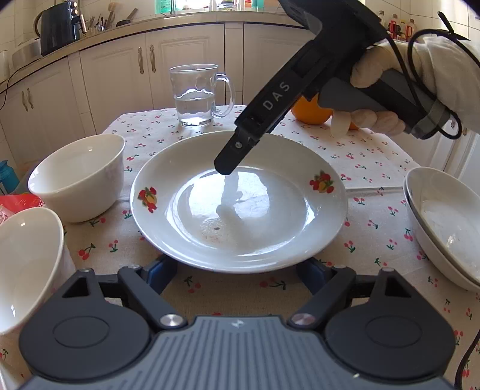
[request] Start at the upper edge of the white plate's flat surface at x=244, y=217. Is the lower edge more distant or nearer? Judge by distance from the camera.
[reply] nearer
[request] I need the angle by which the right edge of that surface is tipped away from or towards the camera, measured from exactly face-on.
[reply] away by 2 degrees
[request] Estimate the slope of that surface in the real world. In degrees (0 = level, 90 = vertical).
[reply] 3 degrees
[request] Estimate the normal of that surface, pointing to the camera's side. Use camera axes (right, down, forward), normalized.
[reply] x=0.01, y=-0.73, z=-0.68
